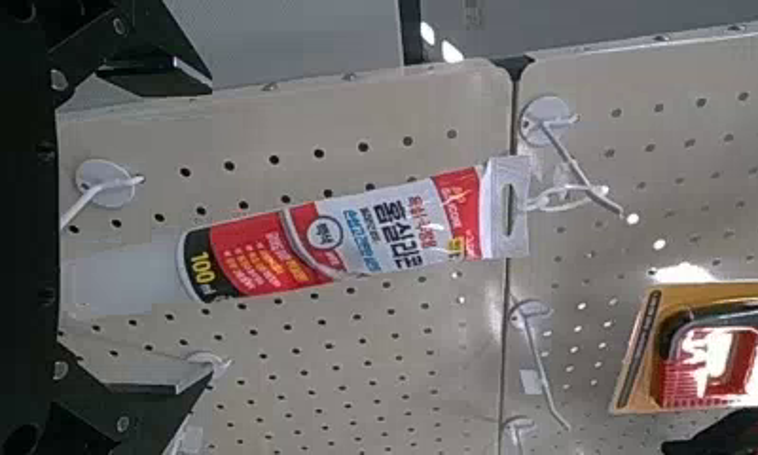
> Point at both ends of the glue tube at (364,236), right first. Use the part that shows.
(536,198) and (179,276)
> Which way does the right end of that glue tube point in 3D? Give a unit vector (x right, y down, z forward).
[0.98, -0.21, -0.01]
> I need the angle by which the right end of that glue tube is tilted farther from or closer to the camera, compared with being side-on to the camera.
3° closer
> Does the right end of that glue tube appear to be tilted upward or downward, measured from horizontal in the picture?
up
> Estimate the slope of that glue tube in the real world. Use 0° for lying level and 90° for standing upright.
3°
